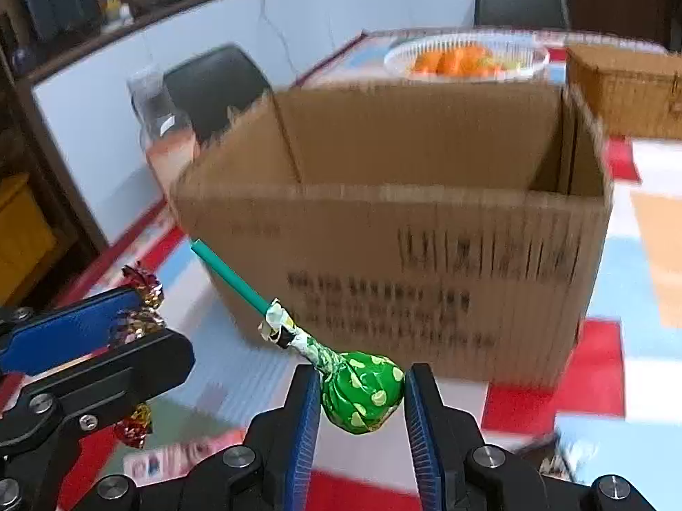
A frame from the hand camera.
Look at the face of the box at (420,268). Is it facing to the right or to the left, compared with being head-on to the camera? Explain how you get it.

Normal (right, down, forward): [-0.33, 0.68, -0.65]
Result: left

